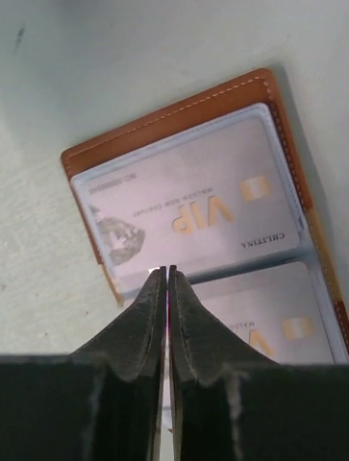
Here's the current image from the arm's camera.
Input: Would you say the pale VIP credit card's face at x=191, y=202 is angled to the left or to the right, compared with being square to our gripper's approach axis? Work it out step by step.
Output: Normal (right, down, forward): [-0.34, 0.23, -0.91]
Fingers: [-0.01, -0.78, 0.63]
Result: To the left
